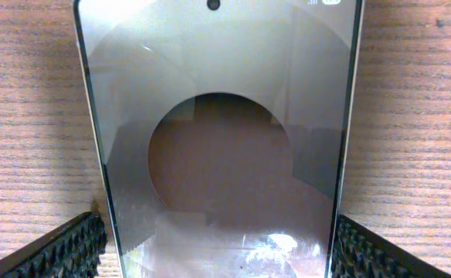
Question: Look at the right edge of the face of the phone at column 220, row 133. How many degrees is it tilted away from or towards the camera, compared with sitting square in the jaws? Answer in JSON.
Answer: {"direction": "towards", "degrees": 1}

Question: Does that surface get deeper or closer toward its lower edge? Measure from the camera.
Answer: Deeper.

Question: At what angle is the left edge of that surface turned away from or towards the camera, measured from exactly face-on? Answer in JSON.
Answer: {"direction": "away", "degrees": 1}

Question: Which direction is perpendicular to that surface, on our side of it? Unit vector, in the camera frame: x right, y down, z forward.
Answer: x=0.00, y=0.36, z=-0.93

